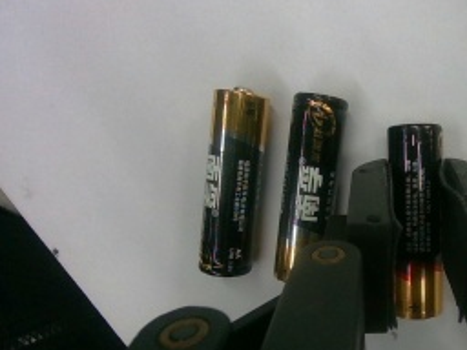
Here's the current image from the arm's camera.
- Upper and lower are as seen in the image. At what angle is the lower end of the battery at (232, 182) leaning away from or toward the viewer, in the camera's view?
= Away by 4°
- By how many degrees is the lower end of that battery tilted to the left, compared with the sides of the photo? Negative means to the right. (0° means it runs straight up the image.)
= 7
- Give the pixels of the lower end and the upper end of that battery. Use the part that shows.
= (221, 276) and (243, 88)
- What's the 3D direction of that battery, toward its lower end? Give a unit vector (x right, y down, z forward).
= x=-0.12, y=0.99, z=0.05
